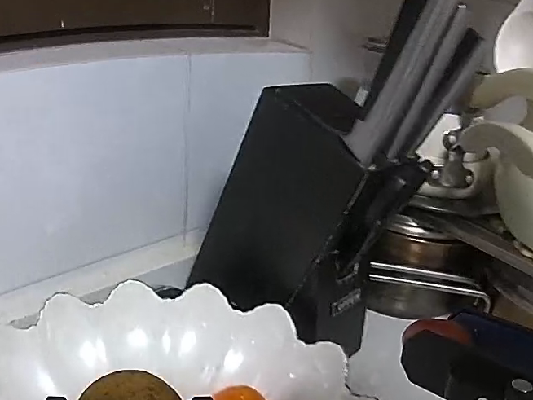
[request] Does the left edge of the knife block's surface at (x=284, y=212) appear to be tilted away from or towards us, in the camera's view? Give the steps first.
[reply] Normal (right, down, forward): x=-0.68, y=0.19, z=-0.71
Result: away
